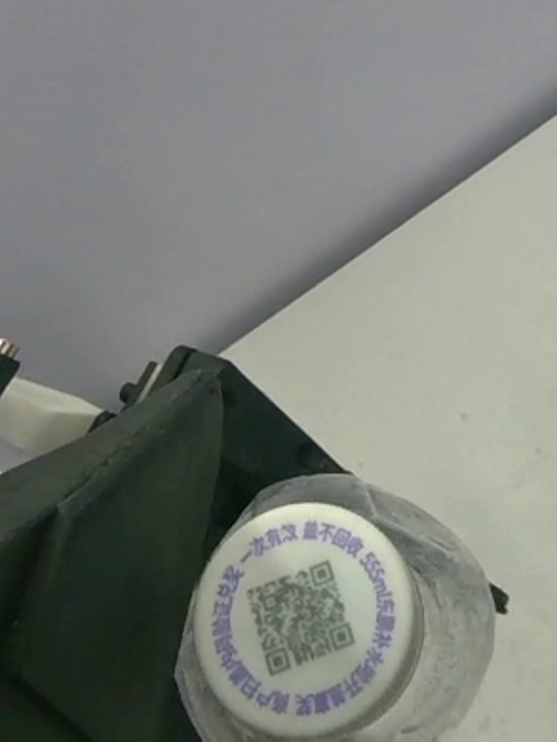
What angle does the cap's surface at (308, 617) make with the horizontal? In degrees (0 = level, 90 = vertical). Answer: 14°
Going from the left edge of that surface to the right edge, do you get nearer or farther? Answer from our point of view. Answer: nearer
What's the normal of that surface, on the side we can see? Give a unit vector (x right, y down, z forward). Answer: x=-0.20, y=-0.39, z=-0.90
